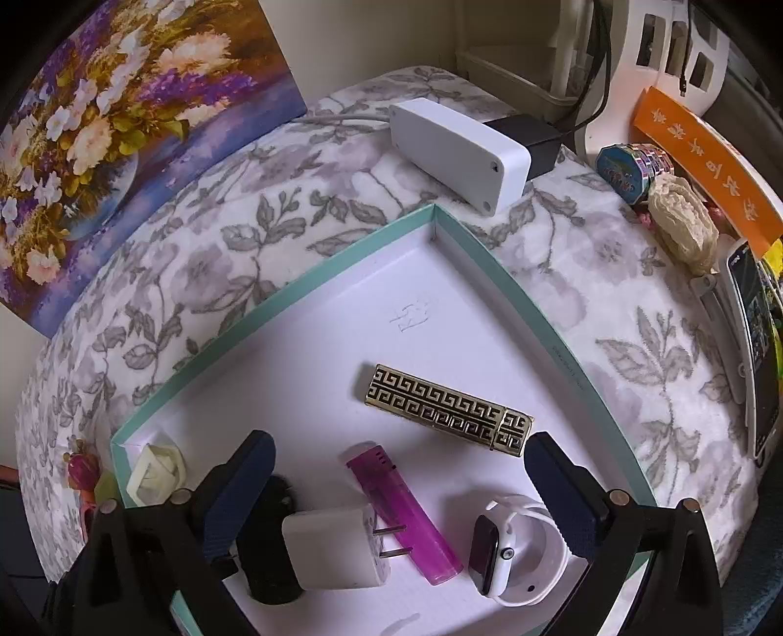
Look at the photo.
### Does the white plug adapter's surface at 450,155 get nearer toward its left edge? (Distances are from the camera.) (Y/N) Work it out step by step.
Normal (right, down, forward): (-0.81, 0.54, -0.24)
Result: N

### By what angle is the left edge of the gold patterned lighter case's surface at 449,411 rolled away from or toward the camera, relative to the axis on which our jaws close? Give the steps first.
Normal (right, down, forward): (-0.20, -0.31, -0.93)
Line between the fingertips: (1.00, 0.00, -0.01)
Result: away by 11 deg

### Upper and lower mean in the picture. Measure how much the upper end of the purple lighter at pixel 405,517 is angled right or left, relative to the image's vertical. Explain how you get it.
Ends: upper 362,452; lower 451,577
Result: left by 36 deg

